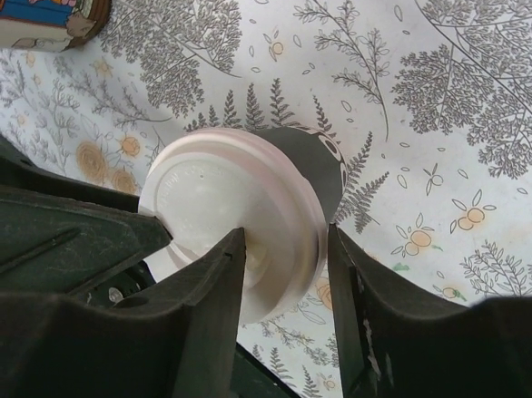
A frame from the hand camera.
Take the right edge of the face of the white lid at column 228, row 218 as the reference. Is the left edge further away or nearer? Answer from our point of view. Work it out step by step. Normal (right, down, forward): x=-0.46, y=0.36, z=-0.81
Result: Further away.
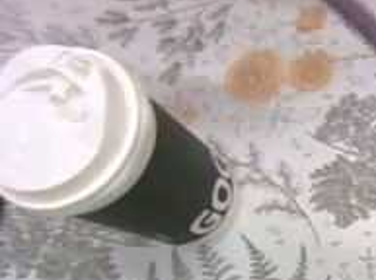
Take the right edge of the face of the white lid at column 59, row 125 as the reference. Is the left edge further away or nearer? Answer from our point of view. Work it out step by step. Normal (right, down, forward): x=-0.57, y=-0.34, z=-0.74
Result: Further away.
